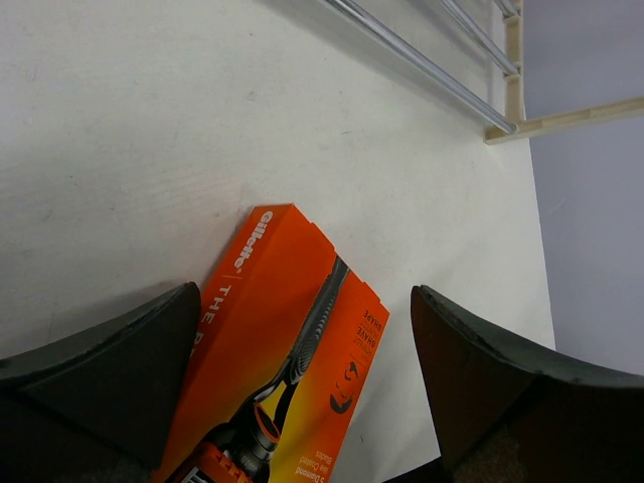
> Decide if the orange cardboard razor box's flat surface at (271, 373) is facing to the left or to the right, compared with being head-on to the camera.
right
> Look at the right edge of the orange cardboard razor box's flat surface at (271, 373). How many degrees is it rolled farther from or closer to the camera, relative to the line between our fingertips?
48 deg farther
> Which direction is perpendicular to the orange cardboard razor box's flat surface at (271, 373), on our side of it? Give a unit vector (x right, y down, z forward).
[0.73, 0.03, -0.68]
